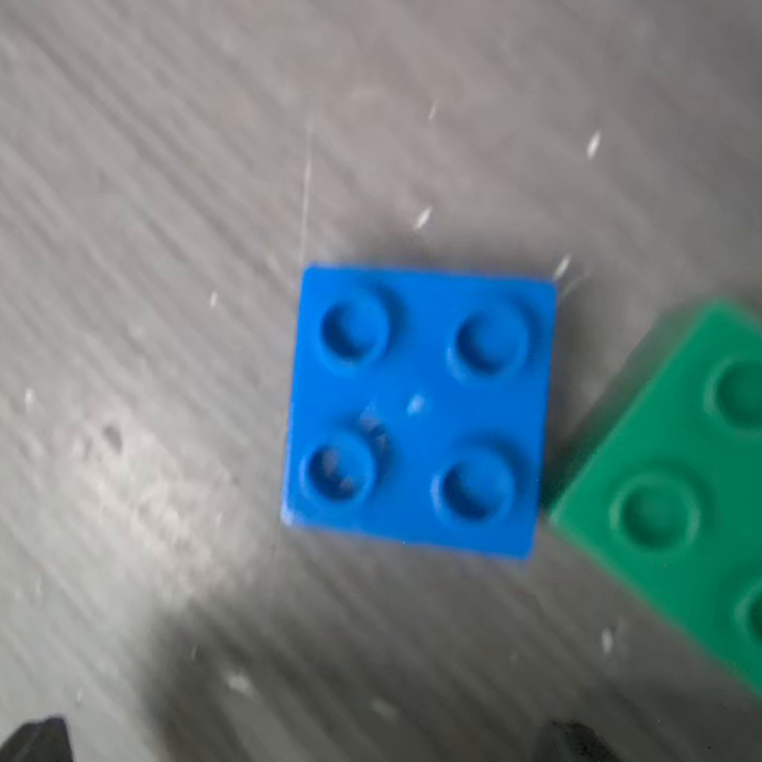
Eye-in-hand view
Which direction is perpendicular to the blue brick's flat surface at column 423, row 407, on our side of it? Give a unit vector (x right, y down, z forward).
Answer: [-0.09, 0.01, -1.00]
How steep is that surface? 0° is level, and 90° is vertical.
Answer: 2 degrees
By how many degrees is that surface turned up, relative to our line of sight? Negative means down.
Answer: -3
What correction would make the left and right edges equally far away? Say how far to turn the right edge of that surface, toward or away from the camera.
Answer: Turn it away from the camera by 2 degrees
